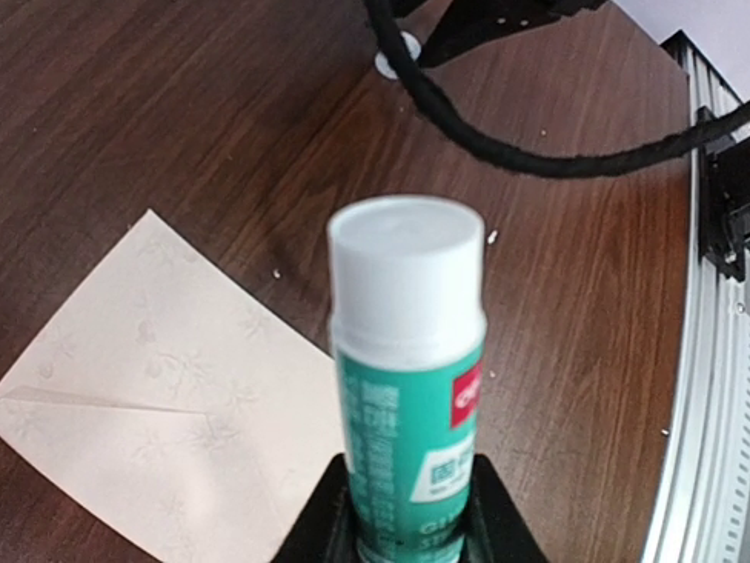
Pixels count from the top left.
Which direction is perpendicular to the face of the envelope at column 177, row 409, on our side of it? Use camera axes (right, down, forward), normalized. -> [0.41, -0.27, -0.87]
